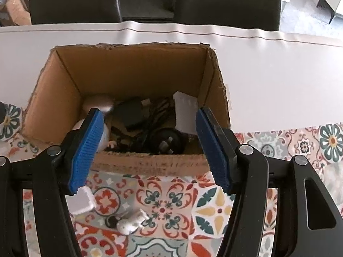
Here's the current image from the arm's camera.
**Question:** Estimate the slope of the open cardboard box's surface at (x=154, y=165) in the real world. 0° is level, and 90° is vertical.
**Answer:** 90 deg

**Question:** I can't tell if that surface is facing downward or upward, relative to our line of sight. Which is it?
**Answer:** downward

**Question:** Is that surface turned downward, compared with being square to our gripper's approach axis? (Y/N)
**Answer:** Y

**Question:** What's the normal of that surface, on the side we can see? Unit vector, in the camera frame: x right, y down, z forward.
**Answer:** [-0.01, 0.93, -0.36]

